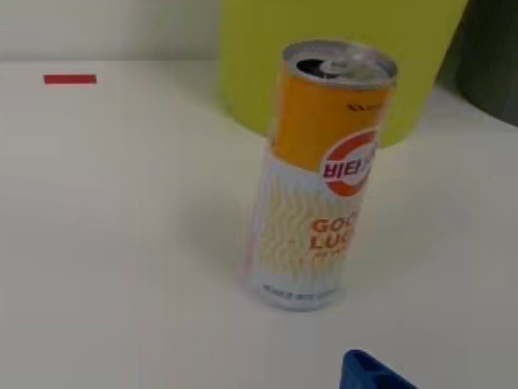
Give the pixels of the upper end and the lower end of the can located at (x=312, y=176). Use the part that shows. (x=342, y=42) and (x=282, y=307)
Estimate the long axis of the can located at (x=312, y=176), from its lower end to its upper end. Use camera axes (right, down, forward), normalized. [0.15, -0.83, -0.53]
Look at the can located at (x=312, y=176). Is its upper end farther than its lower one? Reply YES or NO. NO
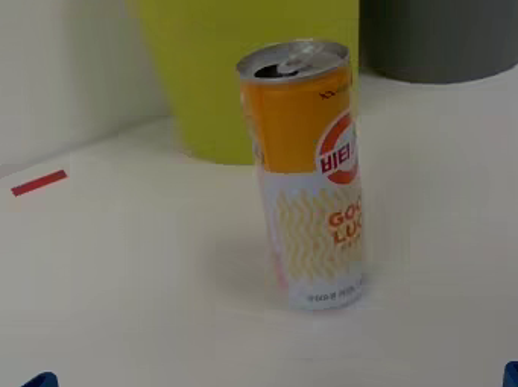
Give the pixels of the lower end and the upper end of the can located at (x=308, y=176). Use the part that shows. (x=328, y=308) and (x=288, y=41)
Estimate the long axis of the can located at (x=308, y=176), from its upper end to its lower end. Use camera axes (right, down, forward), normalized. [0.17, 0.85, 0.50]
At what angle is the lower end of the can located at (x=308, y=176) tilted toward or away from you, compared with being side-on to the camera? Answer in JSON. {"direction": "away", "degrees": 31}
